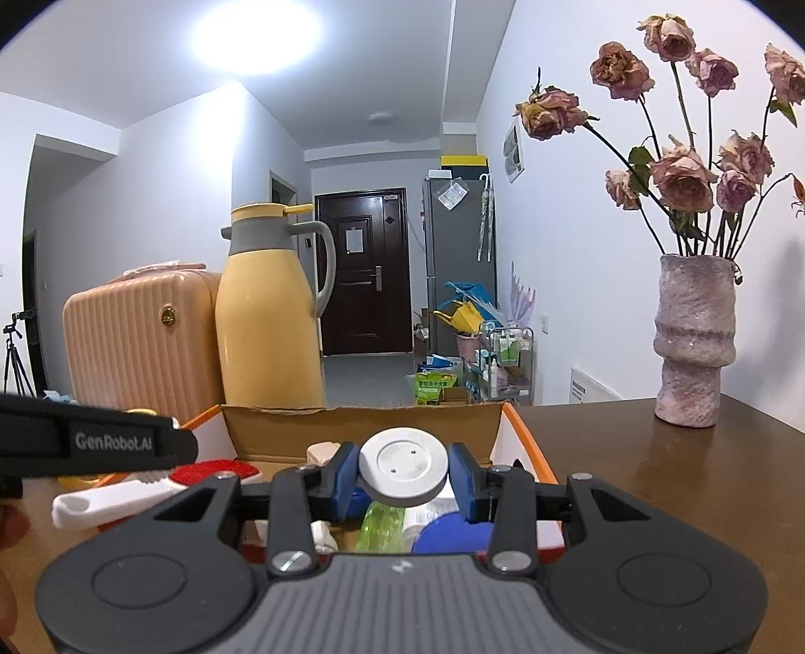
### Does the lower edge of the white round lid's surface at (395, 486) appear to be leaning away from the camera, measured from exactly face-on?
No

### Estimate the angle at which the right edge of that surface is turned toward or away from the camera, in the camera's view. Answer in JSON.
{"direction": "away", "degrees": 6}

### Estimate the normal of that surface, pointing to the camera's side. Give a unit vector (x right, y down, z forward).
(0.10, -0.90, -0.43)

